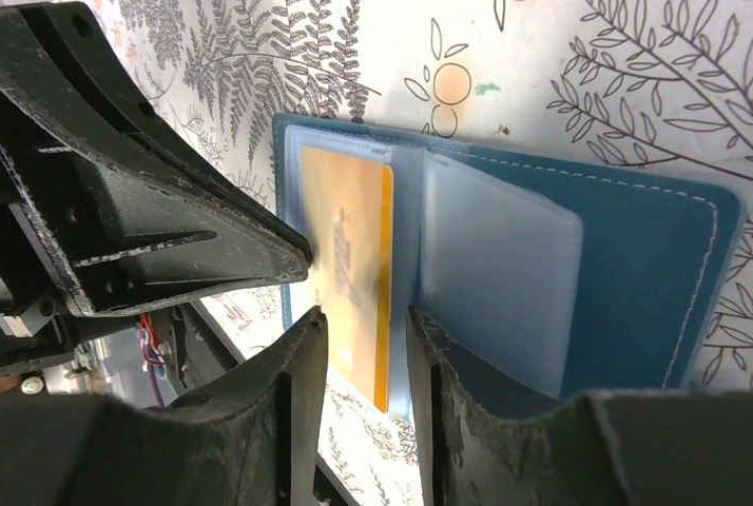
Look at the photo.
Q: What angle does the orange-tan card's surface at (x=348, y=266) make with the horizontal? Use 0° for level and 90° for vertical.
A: 3 degrees
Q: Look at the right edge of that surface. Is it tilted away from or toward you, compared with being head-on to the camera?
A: toward me
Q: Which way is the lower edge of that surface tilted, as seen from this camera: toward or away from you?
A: away from me
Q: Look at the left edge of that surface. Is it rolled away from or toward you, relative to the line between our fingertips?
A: away from me
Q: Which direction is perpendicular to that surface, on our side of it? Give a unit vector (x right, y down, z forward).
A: [-0.77, 0.21, -0.60]
